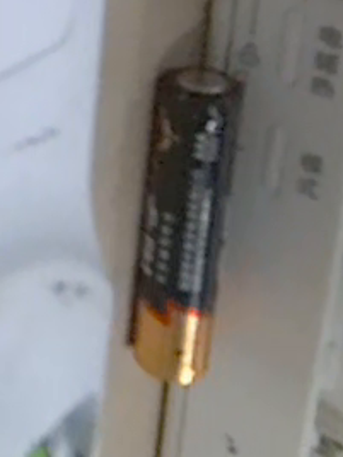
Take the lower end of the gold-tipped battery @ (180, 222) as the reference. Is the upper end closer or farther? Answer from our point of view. closer
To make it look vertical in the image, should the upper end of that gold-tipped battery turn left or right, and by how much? turn it 6 degrees left
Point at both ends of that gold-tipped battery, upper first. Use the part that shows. (196, 66) and (163, 383)
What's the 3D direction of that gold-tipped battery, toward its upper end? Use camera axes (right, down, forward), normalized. (0.12, -0.87, -0.48)
